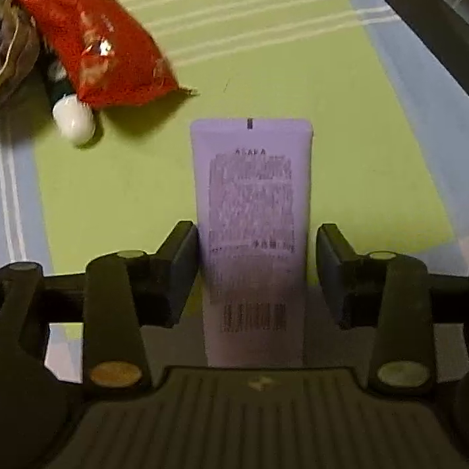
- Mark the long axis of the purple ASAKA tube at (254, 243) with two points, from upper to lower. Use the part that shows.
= (250, 117) and (258, 368)
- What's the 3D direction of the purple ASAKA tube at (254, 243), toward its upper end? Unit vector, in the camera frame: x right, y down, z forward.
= (-0.04, -0.96, -0.28)
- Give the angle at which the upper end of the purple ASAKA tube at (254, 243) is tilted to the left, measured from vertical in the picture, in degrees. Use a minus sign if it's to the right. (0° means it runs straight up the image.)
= 2
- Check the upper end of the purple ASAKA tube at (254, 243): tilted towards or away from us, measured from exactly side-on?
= Towards.
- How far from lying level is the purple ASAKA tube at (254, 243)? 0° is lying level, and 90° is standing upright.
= 25°.
